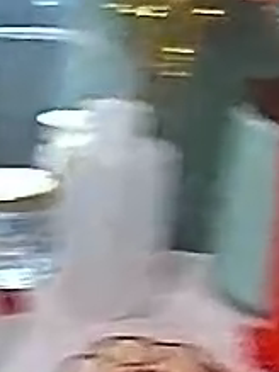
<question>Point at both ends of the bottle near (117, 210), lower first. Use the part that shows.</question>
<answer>(103, 321) and (130, 100)</answer>
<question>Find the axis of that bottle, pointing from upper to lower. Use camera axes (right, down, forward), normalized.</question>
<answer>x=-0.13, y=0.96, z=0.25</answer>
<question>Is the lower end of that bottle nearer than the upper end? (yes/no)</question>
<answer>no</answer>
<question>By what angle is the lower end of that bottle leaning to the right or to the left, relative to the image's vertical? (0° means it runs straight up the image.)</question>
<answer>7 degrees left</answer>
